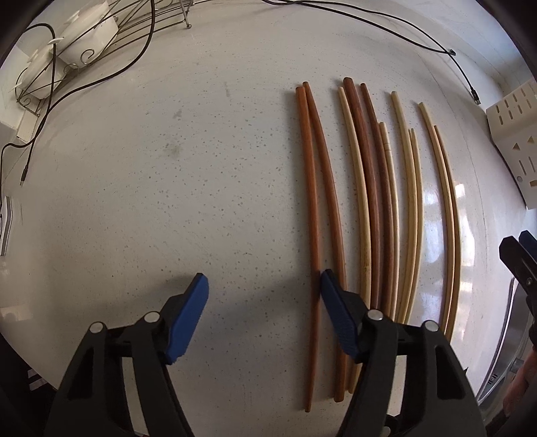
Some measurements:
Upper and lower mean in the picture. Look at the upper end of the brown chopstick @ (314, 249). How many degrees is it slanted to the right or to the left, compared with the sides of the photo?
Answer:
2° left
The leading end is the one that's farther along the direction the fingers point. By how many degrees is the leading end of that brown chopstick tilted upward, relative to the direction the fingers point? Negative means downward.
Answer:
71
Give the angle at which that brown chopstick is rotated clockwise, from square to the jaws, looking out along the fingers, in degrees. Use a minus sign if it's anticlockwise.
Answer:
-2
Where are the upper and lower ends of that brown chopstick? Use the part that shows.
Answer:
(299, 86) and (308, 411)
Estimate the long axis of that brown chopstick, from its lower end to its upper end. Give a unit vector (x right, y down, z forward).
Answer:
(-0.03, -0.99, 0.10)
